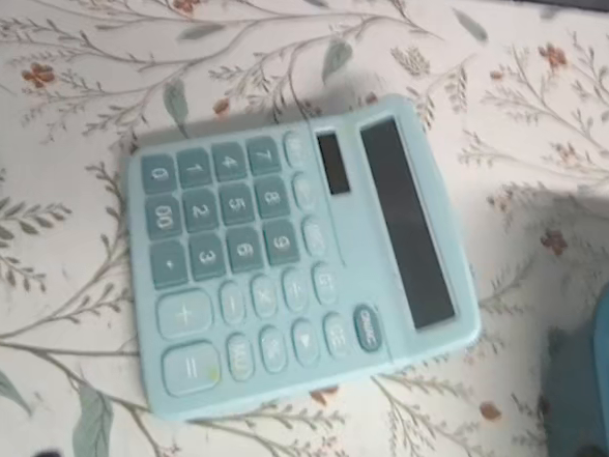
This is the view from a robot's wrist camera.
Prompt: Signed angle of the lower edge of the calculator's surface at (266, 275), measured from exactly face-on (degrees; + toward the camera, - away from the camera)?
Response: 19

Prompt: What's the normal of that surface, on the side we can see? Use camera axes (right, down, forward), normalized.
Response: x=0.09, y=-0.39, z=-0.92

